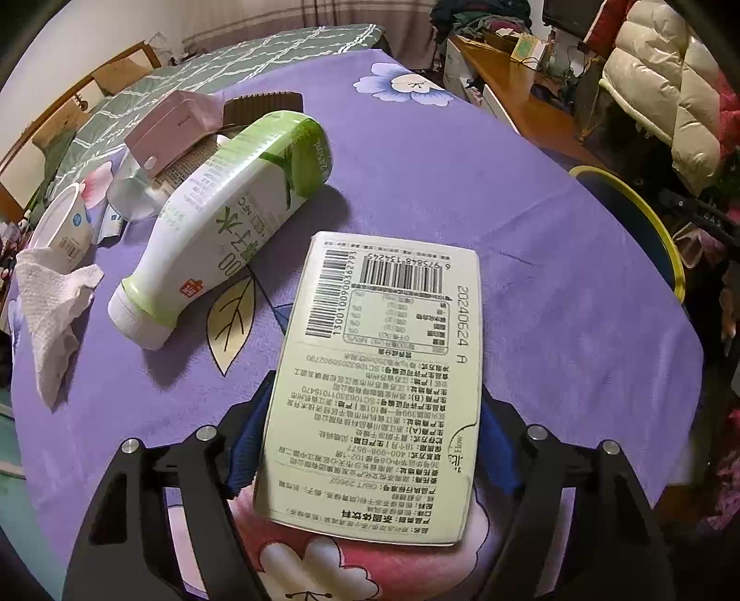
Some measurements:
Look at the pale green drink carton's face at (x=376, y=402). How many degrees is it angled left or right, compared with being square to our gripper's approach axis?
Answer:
2 degrees left
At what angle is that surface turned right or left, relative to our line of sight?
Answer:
1 degree right
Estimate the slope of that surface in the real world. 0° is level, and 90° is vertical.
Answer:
1 degree
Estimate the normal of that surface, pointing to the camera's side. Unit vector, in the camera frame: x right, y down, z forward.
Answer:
(0.00, -0.44, -0.90)
